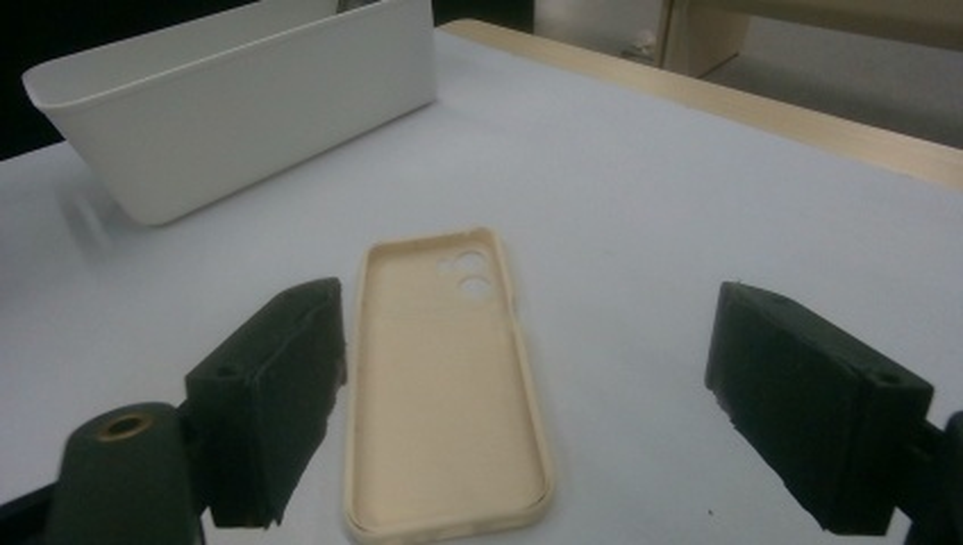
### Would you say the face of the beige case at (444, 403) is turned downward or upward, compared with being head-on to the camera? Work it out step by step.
Normal (right, down, forward): (-0.08, -0.72, -0.69)
Result: Up.

